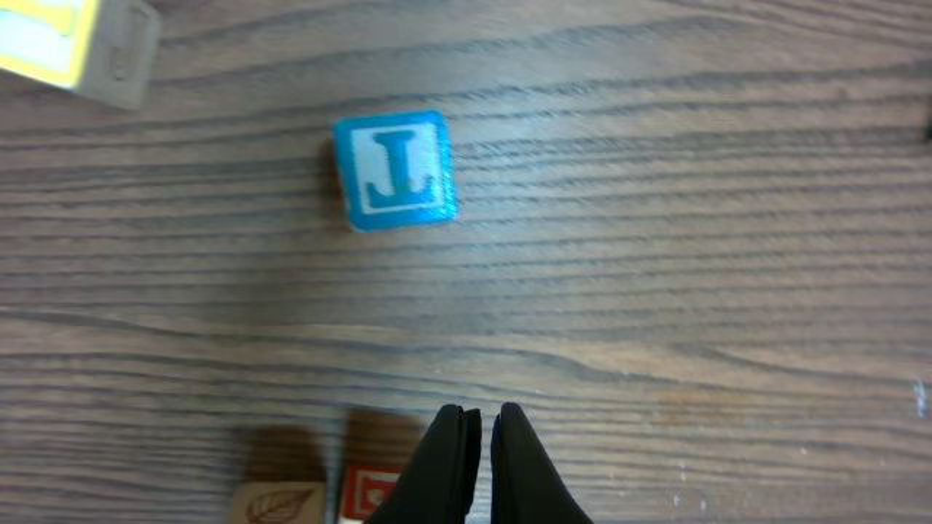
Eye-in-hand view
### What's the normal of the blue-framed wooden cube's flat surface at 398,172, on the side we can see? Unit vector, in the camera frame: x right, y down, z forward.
(0.15, 0.14, -0.98)

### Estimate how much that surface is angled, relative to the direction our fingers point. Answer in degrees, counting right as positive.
9

